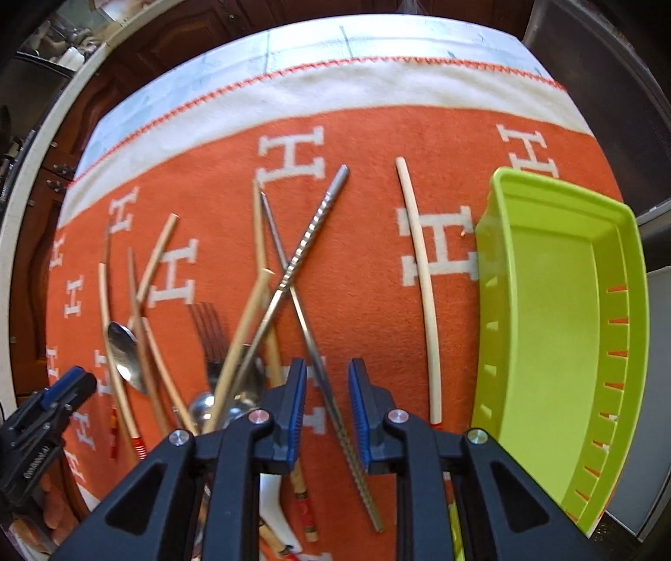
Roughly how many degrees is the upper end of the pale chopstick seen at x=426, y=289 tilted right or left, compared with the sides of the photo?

8 degrees left.

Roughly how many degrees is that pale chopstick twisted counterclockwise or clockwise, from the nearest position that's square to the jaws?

6 degrees counterclockwise.

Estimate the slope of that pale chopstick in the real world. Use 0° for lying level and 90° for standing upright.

0 degrees.

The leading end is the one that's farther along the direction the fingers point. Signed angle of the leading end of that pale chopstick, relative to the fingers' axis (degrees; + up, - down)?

67

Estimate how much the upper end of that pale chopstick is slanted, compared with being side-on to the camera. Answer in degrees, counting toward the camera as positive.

-9

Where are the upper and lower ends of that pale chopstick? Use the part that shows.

x=398, y=157 and x=436, y=424

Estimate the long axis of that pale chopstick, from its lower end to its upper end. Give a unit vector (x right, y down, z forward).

x=-0.10, y=-0.98, z=0.19

